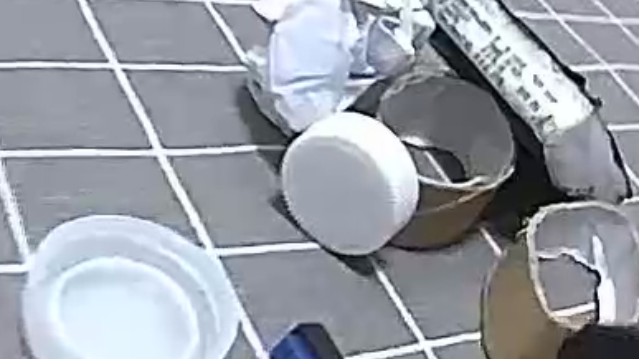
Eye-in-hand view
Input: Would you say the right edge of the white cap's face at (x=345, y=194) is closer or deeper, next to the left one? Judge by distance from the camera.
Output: closer
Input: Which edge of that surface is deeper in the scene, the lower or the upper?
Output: lower
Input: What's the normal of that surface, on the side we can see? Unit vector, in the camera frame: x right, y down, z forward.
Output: [-0.45, 0.38, -0.81]
